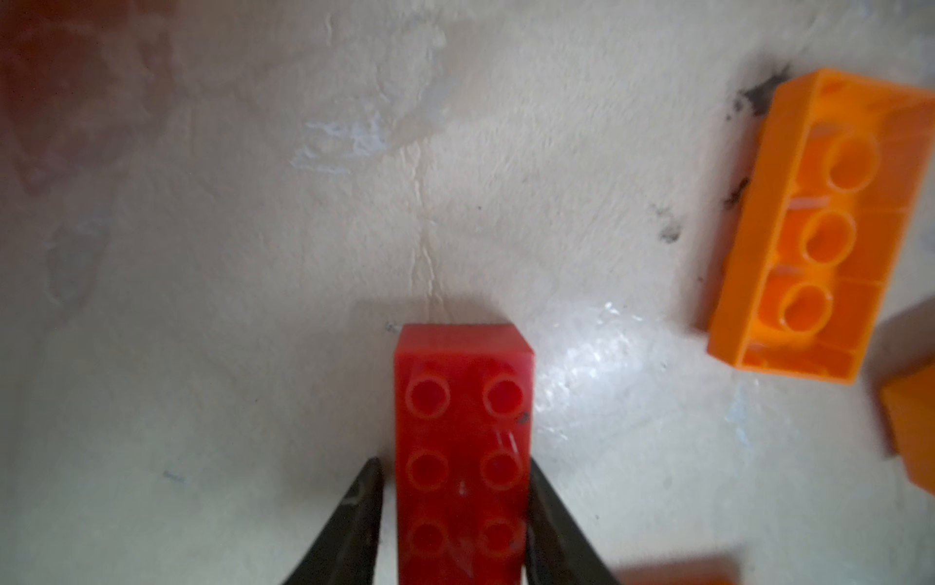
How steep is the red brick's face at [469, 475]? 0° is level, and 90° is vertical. 2 deg
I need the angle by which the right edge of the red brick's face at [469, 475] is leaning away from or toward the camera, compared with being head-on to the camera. away by 5 deg
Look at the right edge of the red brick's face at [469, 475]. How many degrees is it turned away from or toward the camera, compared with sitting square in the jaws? away by 1 deg
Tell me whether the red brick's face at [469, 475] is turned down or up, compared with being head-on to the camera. down
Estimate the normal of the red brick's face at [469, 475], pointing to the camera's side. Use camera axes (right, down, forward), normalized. x=0.07, y=0.16, z=-0.98
